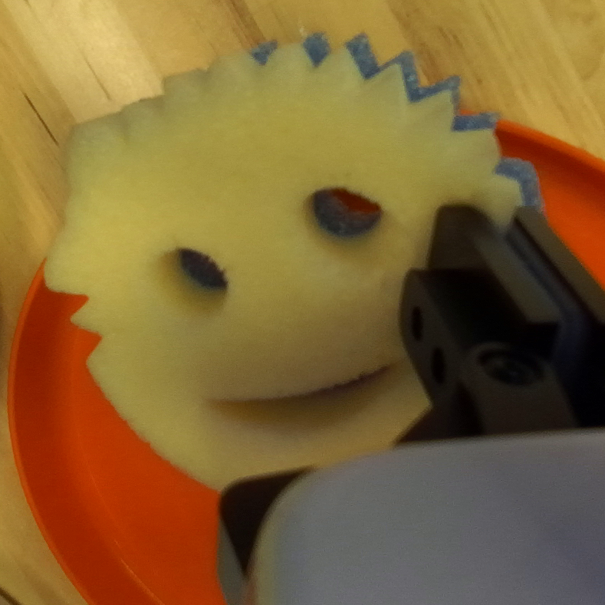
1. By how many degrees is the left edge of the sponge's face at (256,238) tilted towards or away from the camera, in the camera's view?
Away by 7°
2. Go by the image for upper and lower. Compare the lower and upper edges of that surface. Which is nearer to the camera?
Upper
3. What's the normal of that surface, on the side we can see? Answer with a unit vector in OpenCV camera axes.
(-0.06, 0.48, -0.88)
